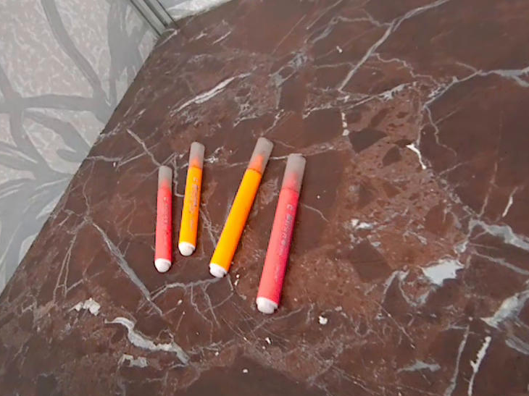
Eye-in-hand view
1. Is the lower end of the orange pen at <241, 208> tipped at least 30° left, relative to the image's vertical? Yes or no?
no
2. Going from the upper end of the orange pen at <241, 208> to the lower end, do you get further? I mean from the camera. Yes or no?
no
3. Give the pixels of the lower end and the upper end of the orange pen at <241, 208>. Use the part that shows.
<216, 277> and <266, 138>
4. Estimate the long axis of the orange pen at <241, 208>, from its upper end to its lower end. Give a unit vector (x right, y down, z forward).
[-0.30, 0.82, -0.48]
